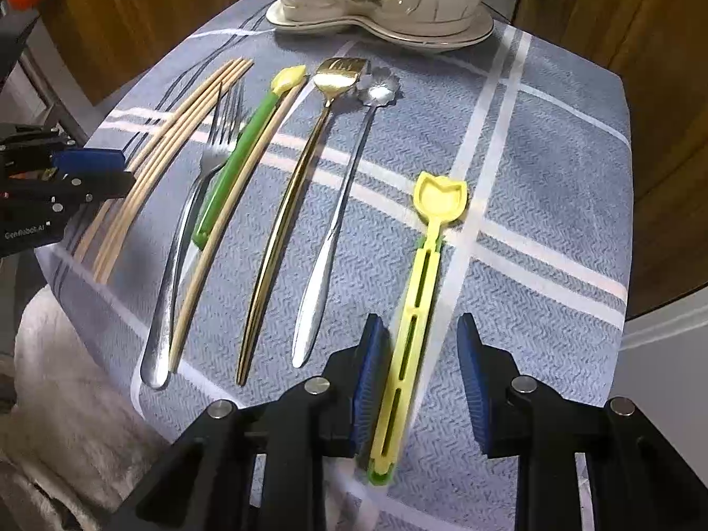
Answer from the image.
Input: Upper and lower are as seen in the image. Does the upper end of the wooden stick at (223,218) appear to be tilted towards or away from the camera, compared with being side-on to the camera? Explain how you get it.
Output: Ends: upper (304,78); lower (171,372)
Axis, lower to upper (right, down, forward): [0.27, -0.91, 0.31]
Result: away
